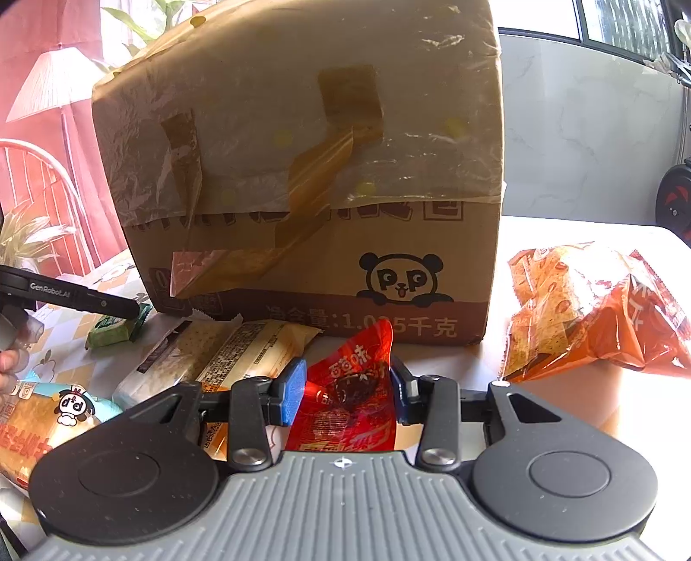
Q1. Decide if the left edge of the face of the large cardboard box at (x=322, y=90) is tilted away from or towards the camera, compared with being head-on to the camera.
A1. Away

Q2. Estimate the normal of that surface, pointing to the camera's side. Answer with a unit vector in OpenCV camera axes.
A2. x=-0.27, y=0.53, z=-0.80

